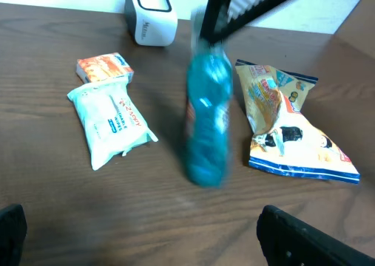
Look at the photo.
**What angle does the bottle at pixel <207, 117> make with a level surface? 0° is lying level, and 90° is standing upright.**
65 degrees

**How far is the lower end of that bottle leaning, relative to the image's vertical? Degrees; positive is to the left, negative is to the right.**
3

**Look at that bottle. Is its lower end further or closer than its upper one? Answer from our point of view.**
further

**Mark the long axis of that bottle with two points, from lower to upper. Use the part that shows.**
<203, 186> and <210, 45>

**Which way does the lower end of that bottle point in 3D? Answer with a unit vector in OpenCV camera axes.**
(-0.01, 0.88, 0.48)

